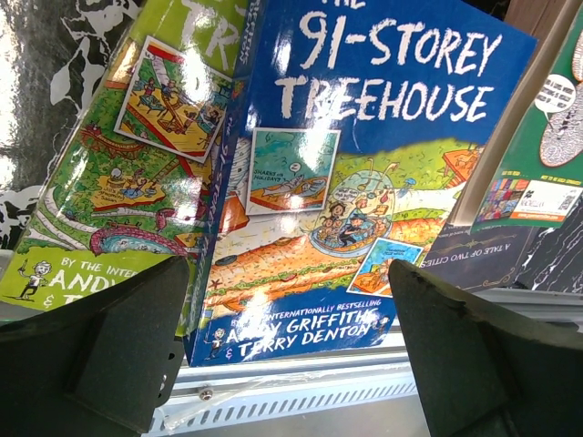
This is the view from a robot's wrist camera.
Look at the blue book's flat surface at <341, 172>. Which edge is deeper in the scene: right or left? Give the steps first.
Normal (right, down, forward): x=0.35, y=0.50, z=-0.79
Result: The right edge
